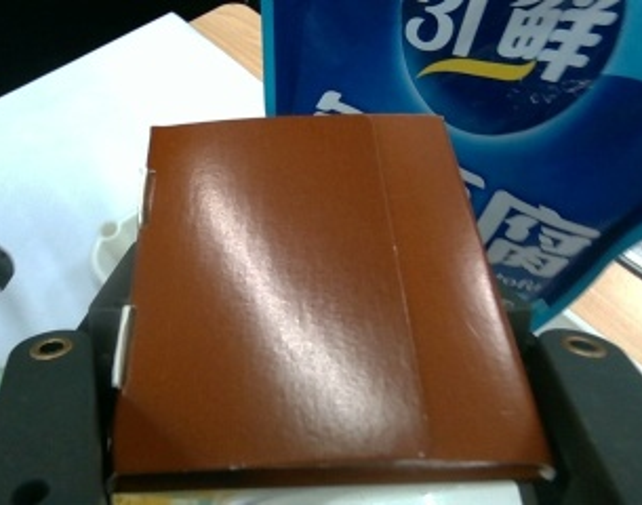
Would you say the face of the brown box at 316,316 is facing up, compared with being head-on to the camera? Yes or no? Yes.
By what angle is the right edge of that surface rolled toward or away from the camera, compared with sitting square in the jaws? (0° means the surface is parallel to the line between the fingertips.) 2° toward the camera.
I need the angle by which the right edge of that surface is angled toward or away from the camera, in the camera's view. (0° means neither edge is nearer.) 5° away from the camera.
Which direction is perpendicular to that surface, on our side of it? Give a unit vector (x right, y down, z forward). x=0.08, y=-0.52, z=-0.85
